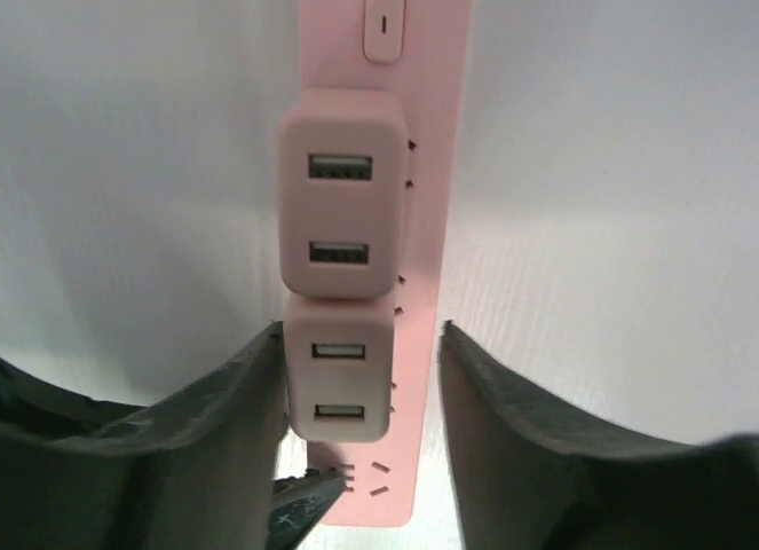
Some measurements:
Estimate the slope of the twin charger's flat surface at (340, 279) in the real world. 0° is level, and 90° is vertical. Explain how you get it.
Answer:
Normal (right, down, forward): x=0.01, y=0.43, z=-0.90
Up: x=0.02, y=0.44, z=-0.90
Result: 1 degree
